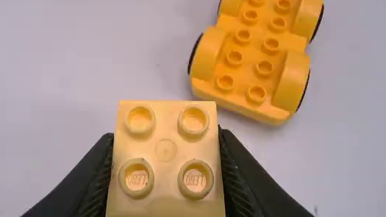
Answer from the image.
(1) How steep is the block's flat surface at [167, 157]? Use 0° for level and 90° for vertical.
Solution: 6°
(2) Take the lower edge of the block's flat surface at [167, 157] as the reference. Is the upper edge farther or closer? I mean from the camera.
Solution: farther
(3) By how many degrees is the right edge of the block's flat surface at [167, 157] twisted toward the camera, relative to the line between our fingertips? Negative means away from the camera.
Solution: -2
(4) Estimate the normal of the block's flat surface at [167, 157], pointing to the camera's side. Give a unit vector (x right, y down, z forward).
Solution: (0.10, -0.32, -0.94)
